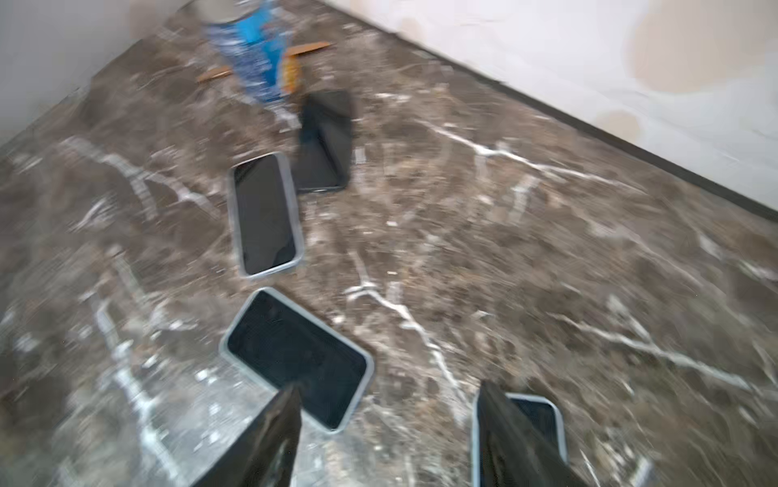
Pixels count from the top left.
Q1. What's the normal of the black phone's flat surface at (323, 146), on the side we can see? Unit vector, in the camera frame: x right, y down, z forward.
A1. [-0.09, -0.33, -0.94]

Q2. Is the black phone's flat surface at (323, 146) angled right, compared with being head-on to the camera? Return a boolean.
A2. false

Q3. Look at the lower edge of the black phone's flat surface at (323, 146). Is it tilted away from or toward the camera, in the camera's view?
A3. toward

